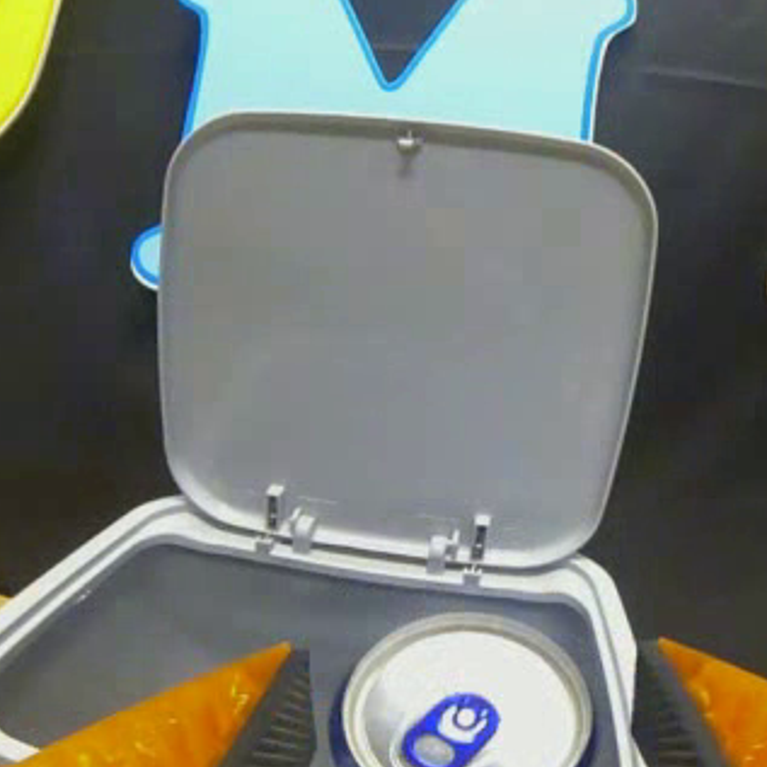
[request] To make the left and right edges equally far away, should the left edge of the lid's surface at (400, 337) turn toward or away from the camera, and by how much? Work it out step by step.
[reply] Normal (right, down, forward): (-0.16, 0.41, -0.90)
Result: turn it toward the camera by 8 degrees
